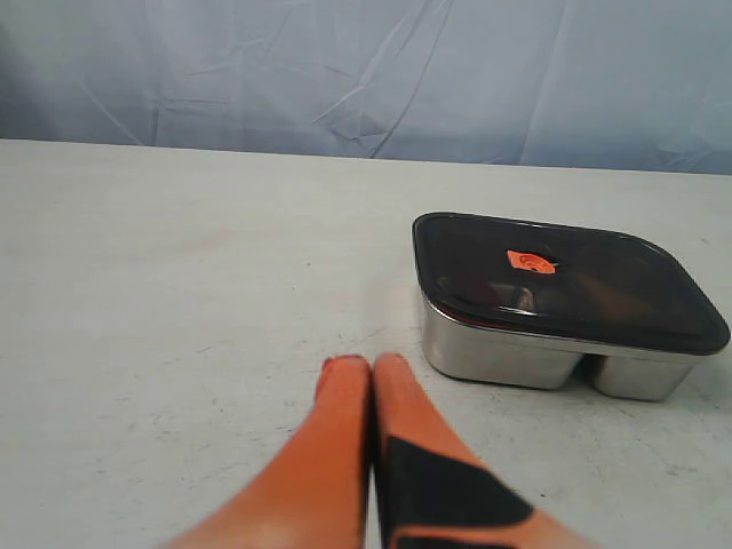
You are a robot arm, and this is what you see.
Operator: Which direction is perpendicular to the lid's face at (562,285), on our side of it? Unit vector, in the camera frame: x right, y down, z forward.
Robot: [0.12, -0.83, -0.55]
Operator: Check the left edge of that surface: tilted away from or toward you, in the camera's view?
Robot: toward
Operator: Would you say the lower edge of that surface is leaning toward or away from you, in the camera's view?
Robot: toward
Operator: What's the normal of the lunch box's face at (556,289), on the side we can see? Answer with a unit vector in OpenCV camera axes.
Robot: [0.12, -0.83, -0.55]
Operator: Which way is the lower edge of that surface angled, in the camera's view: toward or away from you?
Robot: toward
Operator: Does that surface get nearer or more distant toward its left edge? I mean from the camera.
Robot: nearer
